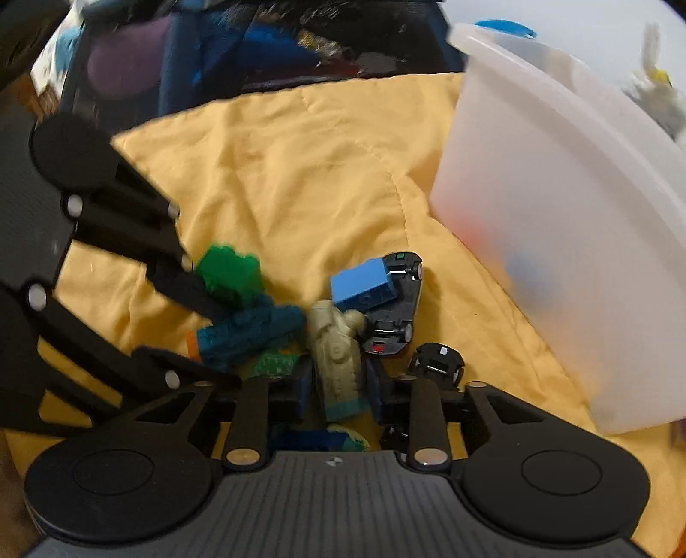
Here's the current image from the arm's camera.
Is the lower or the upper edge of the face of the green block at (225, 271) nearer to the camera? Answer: the lower edge
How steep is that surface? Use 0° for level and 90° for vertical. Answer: 7 deg
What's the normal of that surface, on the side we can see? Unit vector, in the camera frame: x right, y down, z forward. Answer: (0.19, -0.57, -0.80)
